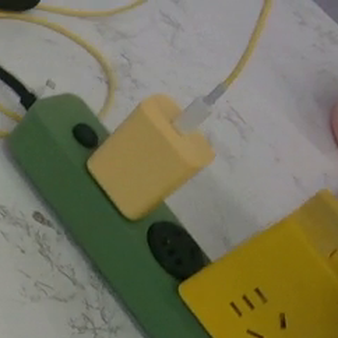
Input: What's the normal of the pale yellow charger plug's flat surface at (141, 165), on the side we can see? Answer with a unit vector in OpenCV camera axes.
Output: x=-0.39, y=0.17, z=-0.90
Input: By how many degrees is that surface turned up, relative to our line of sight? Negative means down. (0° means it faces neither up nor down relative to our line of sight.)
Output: -11
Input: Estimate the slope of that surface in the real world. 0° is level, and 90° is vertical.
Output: 78 degrees
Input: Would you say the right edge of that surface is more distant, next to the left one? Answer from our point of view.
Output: No
